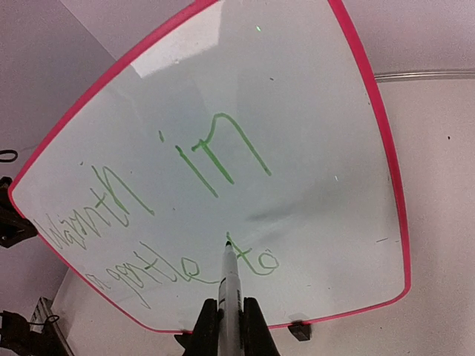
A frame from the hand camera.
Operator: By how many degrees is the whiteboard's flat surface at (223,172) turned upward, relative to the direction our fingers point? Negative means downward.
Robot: -7
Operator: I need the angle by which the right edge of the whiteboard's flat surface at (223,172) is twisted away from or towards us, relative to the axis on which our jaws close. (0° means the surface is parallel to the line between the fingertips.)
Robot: towards by 10 deg
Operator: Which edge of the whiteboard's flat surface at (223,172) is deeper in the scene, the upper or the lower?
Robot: lower
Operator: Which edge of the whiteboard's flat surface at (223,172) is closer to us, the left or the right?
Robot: right
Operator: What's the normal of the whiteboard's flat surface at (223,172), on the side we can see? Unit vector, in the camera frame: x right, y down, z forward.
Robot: (-0.15, 0.53, -0.83)
